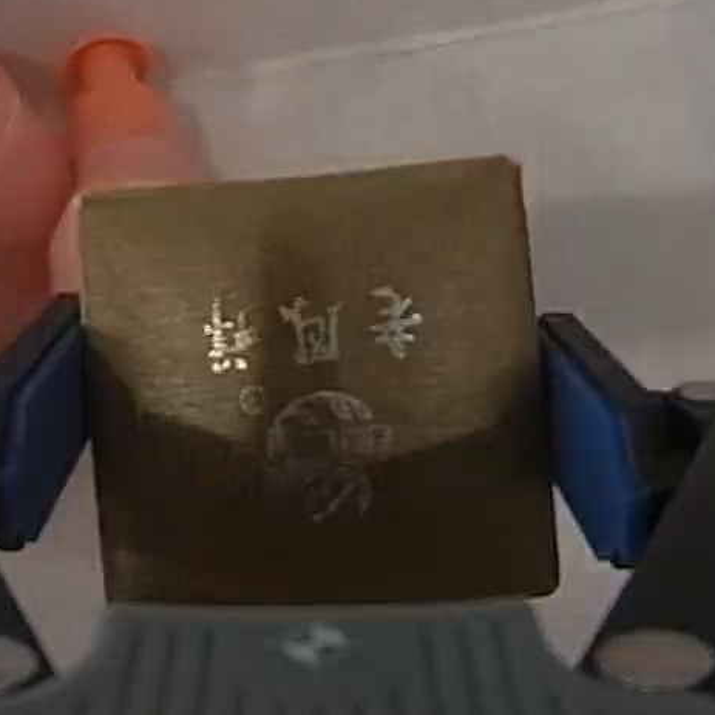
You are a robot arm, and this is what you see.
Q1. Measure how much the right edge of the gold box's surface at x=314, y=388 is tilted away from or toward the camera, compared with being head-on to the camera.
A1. 0 degrees

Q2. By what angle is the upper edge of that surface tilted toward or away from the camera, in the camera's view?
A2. 2 degrees toward

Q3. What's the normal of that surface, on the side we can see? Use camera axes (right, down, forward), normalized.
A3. x=0.04, y=0.01, z=-1.00

